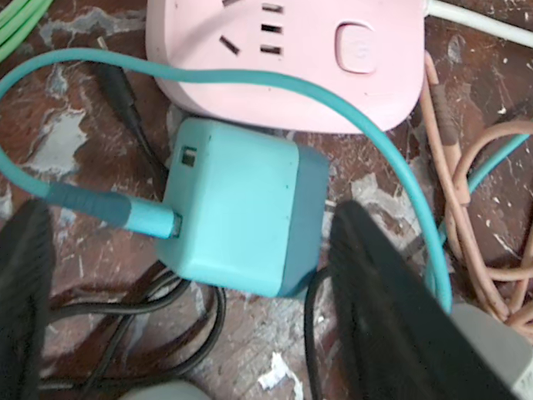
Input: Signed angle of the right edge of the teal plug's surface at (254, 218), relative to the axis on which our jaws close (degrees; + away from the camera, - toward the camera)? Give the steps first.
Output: Normal (right, down, forward): x=0.49, y=0.14, z=-0.86
Line between the fingertips: x=0.99, y=-0.04, z=0.14
Result: 21
